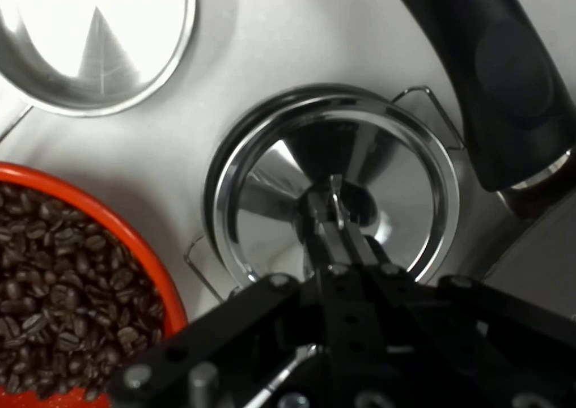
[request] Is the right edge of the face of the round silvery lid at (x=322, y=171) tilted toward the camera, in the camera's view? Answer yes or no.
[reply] no
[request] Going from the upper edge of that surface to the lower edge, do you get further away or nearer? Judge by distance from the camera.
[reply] further away
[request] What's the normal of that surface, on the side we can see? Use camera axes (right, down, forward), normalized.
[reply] (0.09, 0.30, -0.95)
